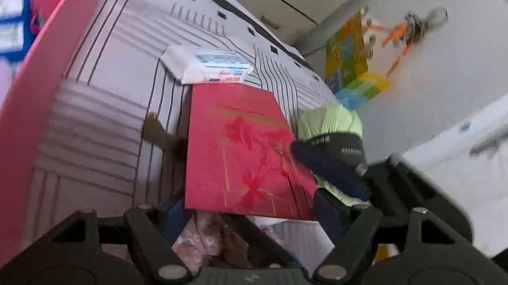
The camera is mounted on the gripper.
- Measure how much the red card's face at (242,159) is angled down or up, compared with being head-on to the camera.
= up by 48 degrees
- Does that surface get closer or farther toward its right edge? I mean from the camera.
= farther
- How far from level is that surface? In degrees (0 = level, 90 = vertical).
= 29 degrees
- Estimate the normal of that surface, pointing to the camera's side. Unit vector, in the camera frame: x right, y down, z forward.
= (0.29, -0.75, -0.59)
